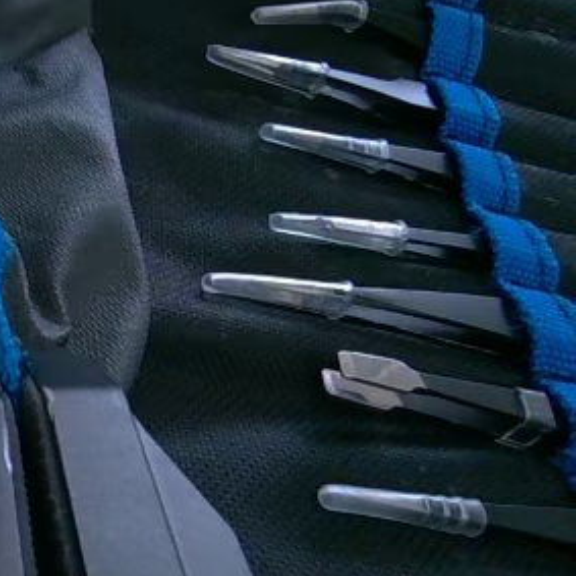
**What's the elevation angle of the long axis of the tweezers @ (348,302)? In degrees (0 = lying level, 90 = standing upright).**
1°

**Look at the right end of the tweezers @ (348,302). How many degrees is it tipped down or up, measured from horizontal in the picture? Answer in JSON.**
{"direction": "down", "degrees": 8}

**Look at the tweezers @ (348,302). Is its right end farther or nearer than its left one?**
farther

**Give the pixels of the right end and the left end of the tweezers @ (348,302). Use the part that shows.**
(520,327) and (202,280)

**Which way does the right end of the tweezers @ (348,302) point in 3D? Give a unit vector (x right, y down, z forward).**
x=0.88, y=0.15, z=0.44

